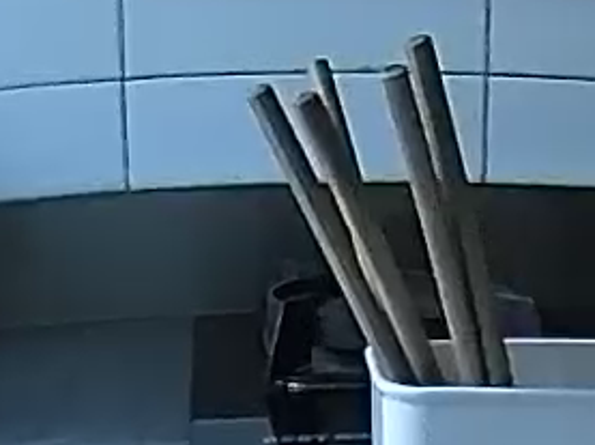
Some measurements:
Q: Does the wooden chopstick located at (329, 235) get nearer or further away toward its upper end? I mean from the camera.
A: nearer
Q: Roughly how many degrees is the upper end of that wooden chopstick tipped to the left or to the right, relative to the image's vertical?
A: left by 25°
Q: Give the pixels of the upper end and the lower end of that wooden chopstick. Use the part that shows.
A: (257, 86) and (399, 386)
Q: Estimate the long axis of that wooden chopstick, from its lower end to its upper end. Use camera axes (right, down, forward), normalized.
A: x=-0.40, y=-0.86, z=-0.32
